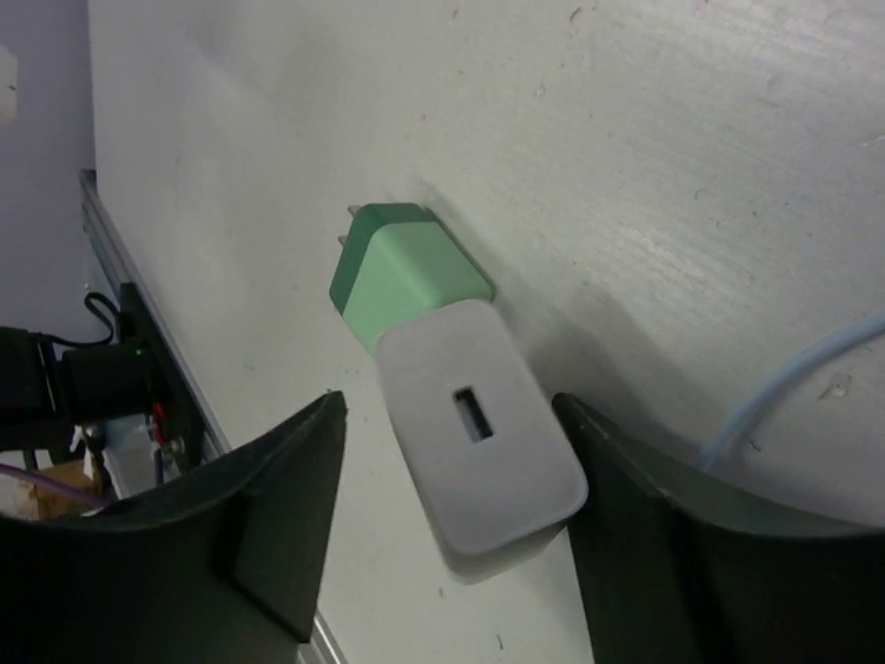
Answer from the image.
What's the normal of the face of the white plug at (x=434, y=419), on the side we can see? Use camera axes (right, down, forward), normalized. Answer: (-0.06, -0.55, -0.83)
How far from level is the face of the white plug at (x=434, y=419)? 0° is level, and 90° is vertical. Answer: 60 degrees
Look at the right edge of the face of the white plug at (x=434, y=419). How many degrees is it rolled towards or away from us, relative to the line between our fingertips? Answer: 2 degrees towards
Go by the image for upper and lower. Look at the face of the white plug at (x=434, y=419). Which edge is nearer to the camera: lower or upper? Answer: Lower
